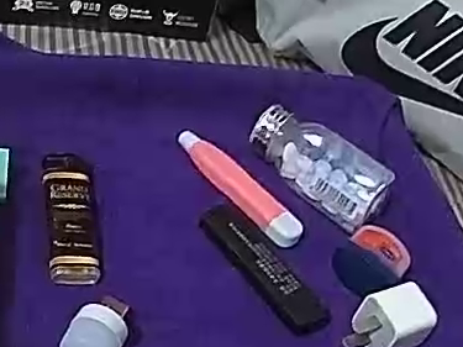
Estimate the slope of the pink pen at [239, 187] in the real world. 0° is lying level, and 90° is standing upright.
0°.
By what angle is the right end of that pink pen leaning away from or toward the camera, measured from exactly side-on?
Toward by 25°.
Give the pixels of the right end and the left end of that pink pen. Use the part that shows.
[297, 242] and [180, 133]
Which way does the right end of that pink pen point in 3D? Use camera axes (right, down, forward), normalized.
[0.66, 0.61, -0.43]
